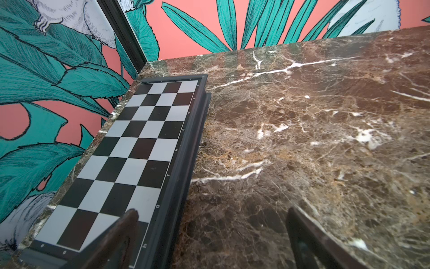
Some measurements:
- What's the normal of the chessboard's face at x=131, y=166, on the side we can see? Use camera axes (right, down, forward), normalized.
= (-0.15, -0.61, -0.78)
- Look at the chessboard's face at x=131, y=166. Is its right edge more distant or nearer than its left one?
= nearer
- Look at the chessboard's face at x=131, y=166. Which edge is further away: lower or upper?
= the upper edge
